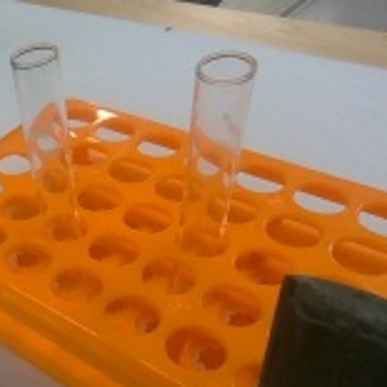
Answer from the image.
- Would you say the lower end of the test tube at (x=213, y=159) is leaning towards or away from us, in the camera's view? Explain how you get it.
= Ends: lower (x=201, y=255); upper (x=227, y=54)
Axis, upper to lower (right, down, forward): [-0.04, 0.73, 0.68]
Result: away
